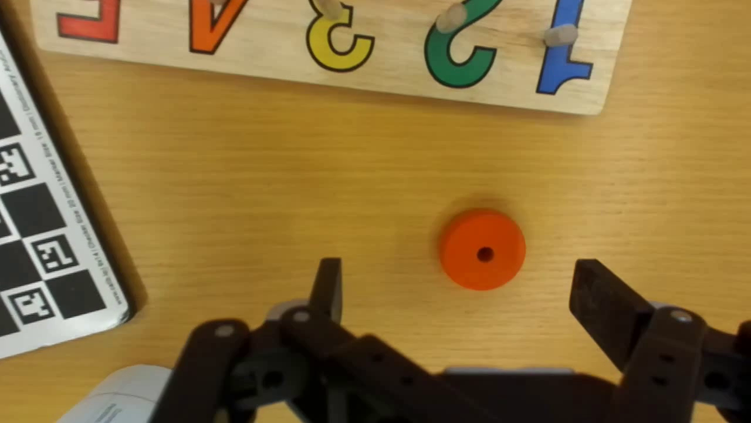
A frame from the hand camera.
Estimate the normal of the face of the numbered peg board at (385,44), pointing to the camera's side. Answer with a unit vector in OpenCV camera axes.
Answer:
(0.01, 0.29, -0.96)
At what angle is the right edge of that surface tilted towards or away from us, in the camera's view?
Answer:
Away from us by 2°.
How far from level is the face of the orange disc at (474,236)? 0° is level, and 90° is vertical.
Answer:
1°.
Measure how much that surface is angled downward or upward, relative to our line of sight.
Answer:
Downward by 20°.
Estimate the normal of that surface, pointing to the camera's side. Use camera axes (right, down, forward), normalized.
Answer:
(0.02, 0.28, -0.96)
